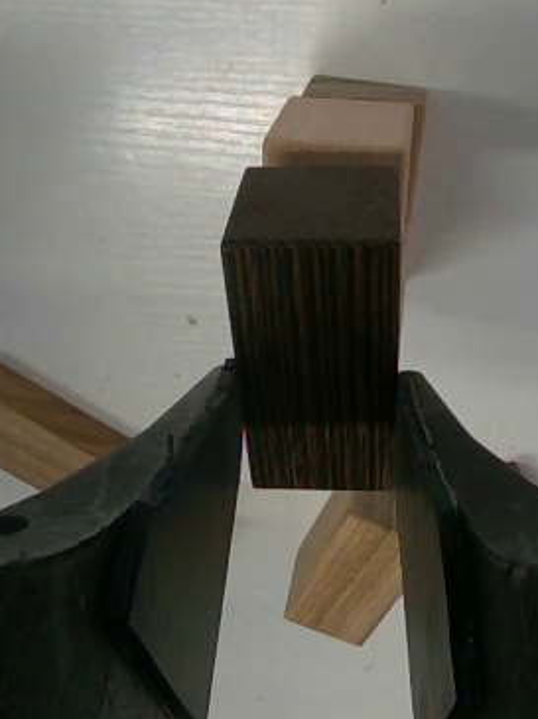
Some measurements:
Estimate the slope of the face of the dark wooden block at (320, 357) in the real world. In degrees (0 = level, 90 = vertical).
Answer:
3°
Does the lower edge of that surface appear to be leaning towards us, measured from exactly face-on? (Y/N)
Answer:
N
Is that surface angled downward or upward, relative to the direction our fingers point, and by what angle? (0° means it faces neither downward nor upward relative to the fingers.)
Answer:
18° upward
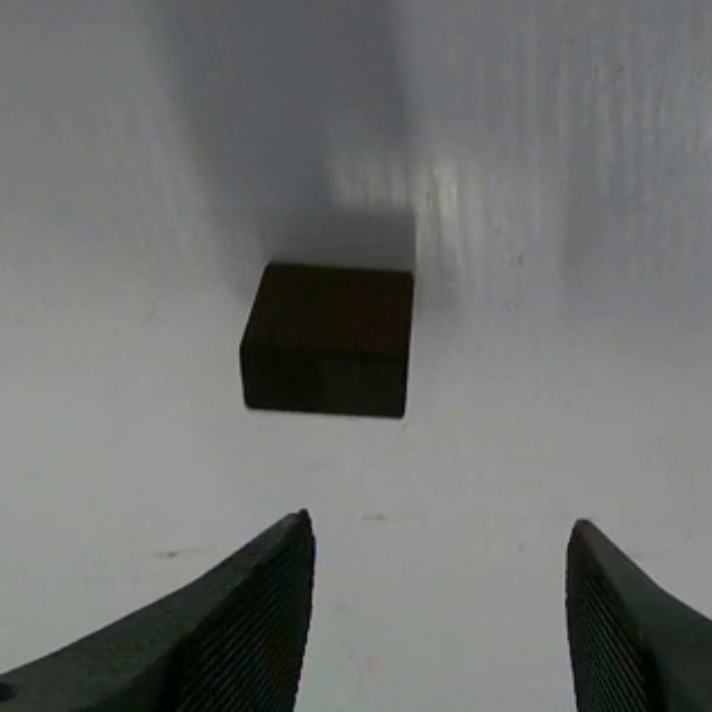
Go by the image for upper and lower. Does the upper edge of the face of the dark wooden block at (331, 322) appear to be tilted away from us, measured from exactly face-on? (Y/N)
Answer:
Y
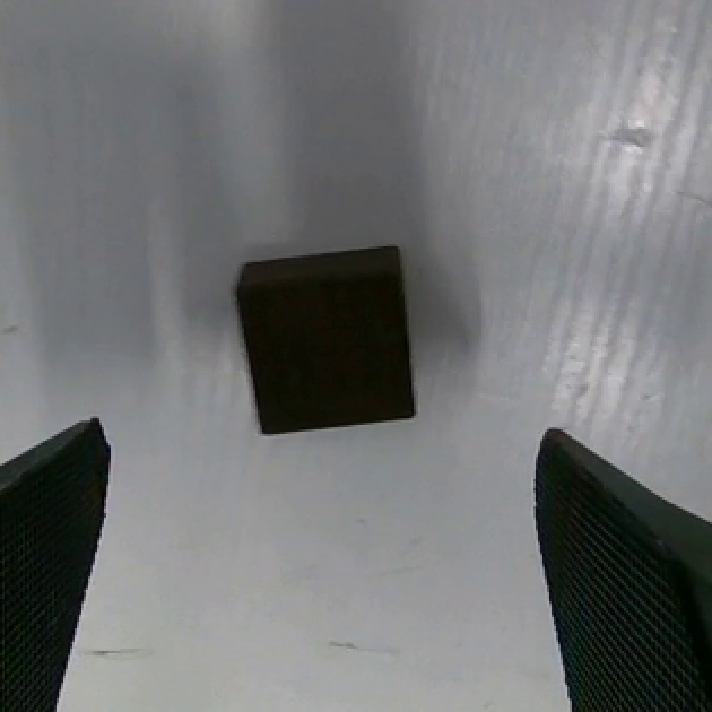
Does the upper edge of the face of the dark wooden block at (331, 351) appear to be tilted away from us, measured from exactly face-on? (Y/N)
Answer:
N
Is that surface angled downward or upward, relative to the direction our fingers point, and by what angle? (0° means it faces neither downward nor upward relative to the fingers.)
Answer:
25° upward
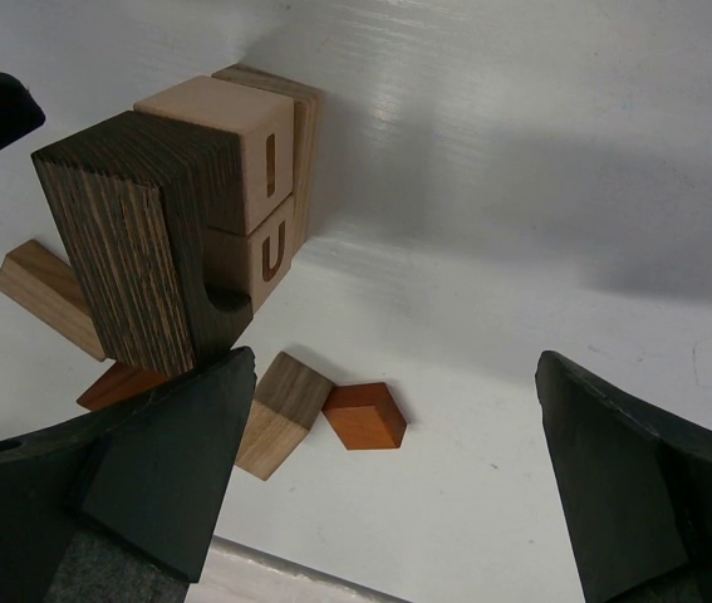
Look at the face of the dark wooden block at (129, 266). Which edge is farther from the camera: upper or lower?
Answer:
the lower edge
